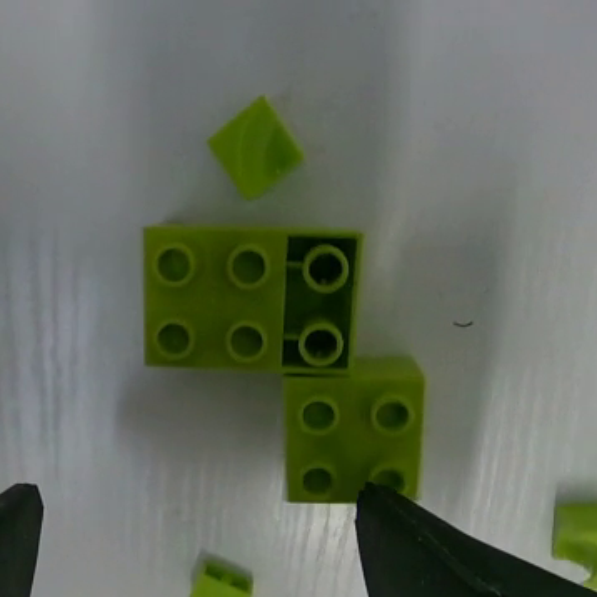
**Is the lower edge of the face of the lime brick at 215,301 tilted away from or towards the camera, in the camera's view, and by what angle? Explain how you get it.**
Normal (right, down, forward): (0.05, 0.13, -0.99)
Result: 8° away from the camera

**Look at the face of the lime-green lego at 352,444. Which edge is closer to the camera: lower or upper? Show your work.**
Normal (right, down, forward): (0.00, 0.11, -0.99)
Result: the upper edge

